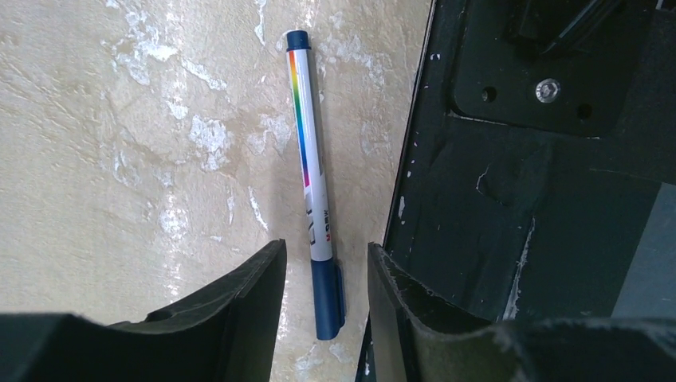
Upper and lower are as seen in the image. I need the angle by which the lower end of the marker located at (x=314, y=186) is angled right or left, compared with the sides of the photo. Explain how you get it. Ends: lower (x=332, y=339); upper (x=296, y=30)
Result: right by 7°
